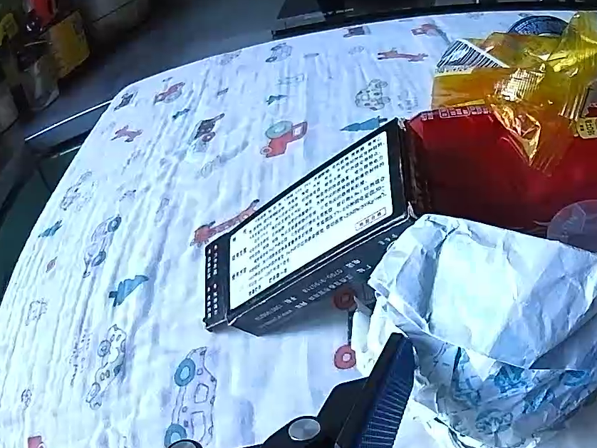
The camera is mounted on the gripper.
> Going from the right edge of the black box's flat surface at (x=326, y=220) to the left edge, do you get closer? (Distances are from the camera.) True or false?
False.
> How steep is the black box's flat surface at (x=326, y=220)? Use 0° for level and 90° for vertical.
37 degrees.
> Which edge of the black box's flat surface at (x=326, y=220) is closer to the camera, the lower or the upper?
Lower.
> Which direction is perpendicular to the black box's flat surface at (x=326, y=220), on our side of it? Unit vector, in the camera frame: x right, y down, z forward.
(-0.78, -0.36, -0.50)
